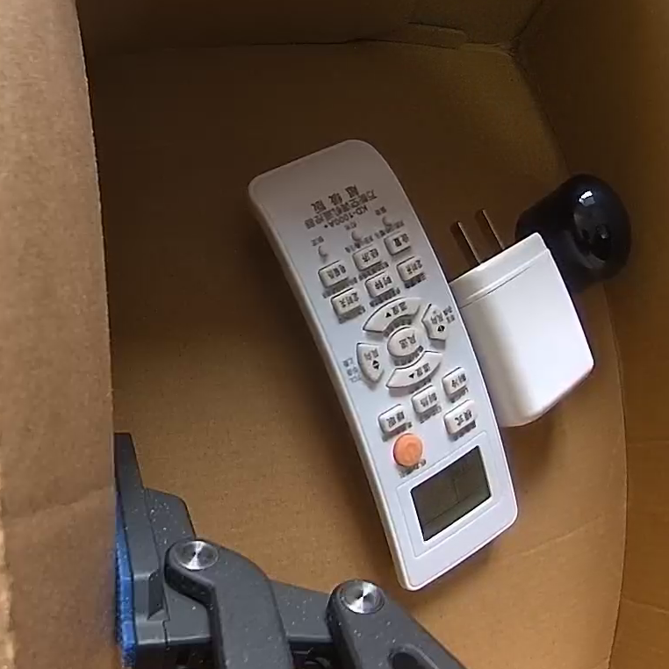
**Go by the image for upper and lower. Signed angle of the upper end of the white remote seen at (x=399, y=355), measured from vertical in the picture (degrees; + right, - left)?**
-21

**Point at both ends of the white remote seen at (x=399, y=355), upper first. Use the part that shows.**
(x=302, y=151) and (x=464, y=570)

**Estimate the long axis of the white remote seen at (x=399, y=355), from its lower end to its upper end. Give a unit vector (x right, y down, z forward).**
(-0.41, -0.91, -0.06)

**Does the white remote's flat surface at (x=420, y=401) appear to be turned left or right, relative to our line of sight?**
Right.

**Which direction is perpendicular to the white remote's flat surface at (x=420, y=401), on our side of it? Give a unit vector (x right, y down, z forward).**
(0.34, -0.08, -0.94)

